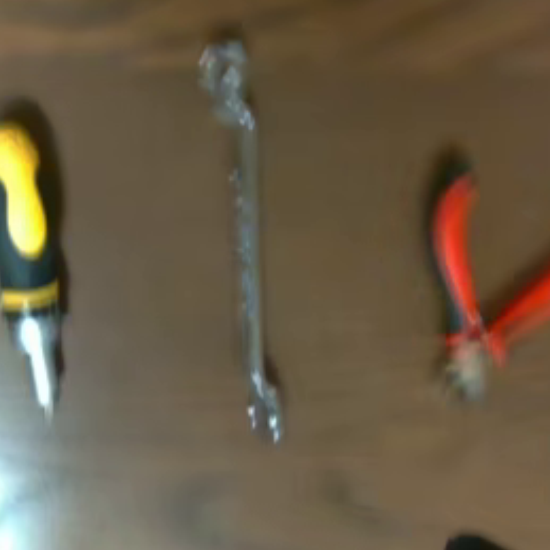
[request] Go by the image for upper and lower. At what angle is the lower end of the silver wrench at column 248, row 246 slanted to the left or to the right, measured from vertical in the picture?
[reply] Right by 4°.
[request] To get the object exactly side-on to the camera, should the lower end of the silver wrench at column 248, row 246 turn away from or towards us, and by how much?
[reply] Turn it towards us by 7°.
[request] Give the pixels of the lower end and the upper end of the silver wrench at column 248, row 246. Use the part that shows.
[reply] column 261, row 441 and column 234, row 39
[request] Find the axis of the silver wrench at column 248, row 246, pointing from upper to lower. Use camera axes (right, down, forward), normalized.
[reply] [0.07, 0.99, 0.16]
